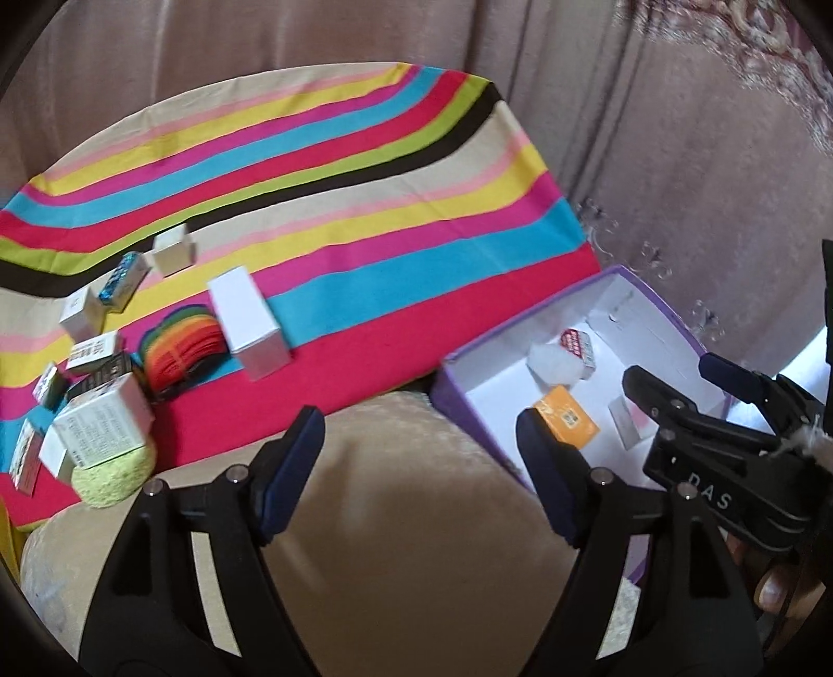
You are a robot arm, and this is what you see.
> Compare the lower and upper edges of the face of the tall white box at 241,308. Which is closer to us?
The lower edge.
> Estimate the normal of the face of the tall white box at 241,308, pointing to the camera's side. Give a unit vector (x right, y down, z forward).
[0.11, -0.58, -0.80]
